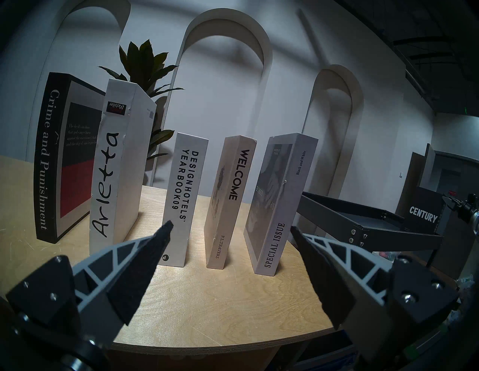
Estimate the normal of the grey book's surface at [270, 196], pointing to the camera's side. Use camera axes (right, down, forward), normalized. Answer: x=-0.96, y=-0.22, z=-0.16
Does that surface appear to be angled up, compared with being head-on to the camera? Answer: yes
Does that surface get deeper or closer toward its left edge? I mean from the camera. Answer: deeper
